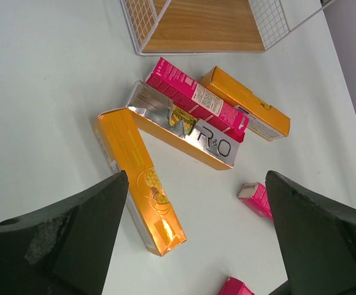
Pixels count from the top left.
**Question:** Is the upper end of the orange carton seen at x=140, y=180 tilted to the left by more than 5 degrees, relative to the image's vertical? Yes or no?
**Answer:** Yes

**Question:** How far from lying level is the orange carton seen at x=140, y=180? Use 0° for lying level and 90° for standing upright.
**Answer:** 0 degrees

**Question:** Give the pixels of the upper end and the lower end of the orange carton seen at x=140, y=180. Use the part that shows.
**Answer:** x=110, y=110 and x=170, y=251

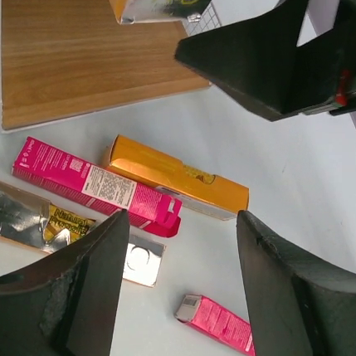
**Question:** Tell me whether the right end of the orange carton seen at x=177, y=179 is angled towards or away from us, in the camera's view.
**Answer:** Away from us

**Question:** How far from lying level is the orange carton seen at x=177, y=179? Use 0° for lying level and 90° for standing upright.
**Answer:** 1 degree

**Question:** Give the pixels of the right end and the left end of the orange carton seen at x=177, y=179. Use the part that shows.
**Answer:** x=245, y=210 and x=107, y=148

